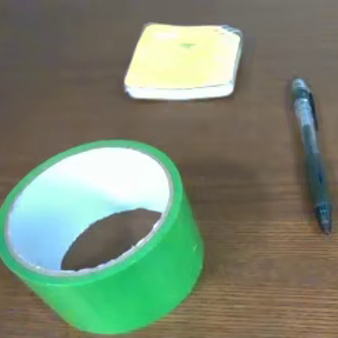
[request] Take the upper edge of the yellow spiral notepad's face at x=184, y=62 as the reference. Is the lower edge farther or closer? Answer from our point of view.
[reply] Closer.
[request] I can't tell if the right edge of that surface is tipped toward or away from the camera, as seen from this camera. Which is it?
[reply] Toward.
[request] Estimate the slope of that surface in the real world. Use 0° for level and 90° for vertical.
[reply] 2 deg.
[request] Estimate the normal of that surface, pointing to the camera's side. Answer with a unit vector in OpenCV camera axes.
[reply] x=-0.26, y=-0.68, z=-0.69
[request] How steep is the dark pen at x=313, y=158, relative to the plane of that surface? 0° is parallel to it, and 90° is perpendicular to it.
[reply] 2 deg.
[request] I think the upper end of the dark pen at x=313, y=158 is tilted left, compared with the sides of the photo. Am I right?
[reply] Yes.
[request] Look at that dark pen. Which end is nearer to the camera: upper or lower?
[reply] Lower.
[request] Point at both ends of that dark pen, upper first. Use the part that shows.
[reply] x=299, y=78 and x=326, y=234
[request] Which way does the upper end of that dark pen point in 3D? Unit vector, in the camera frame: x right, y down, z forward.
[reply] x=0.08, y=-0.70, z=0.71
